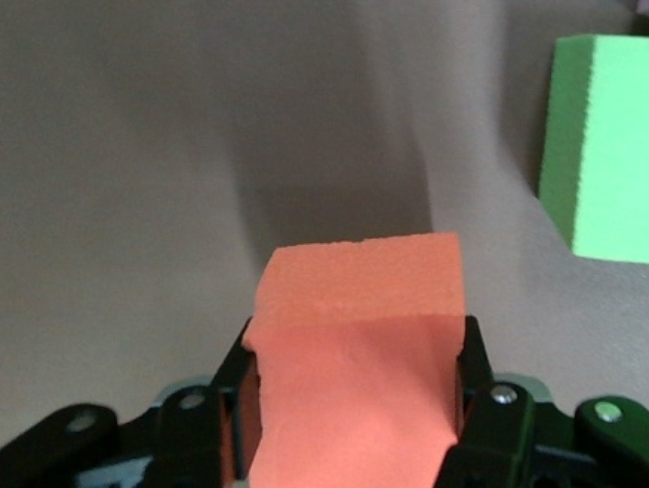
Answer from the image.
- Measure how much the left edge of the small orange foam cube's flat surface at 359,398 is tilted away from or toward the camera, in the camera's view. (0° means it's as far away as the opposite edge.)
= away by 5 degrees
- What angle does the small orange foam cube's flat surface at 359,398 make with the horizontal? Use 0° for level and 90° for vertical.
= 7 degrees
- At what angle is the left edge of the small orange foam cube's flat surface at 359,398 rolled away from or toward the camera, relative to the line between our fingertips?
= away by 1 degree
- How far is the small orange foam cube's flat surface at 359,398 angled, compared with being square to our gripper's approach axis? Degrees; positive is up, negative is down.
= 3
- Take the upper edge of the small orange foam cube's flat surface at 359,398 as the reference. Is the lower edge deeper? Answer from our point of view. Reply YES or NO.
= YES
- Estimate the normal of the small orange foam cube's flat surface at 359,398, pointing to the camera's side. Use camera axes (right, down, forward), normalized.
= (-0.13, 0.25, -0.96)
